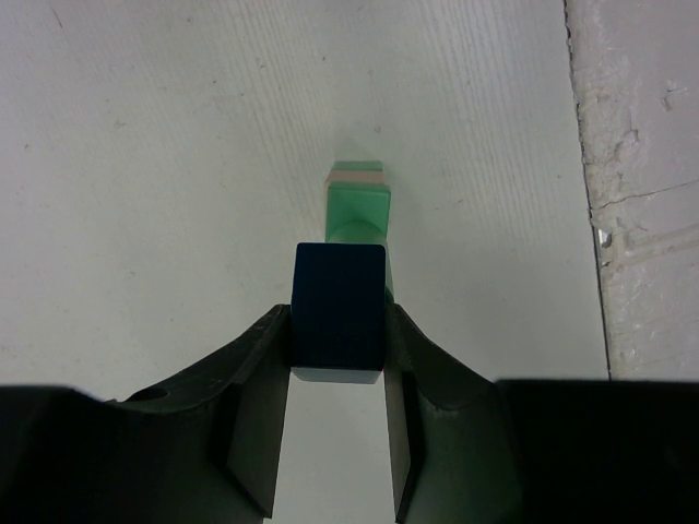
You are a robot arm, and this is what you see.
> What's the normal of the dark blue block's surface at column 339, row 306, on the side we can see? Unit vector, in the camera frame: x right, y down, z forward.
[0.01, -0.33, -0.94]
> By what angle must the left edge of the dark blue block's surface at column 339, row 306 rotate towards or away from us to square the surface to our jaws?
Turn it 1 degree away from us
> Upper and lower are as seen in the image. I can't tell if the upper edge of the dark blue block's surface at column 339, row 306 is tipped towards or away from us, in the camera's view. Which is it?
Away from us
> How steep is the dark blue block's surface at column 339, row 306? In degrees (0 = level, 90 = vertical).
41 degrees
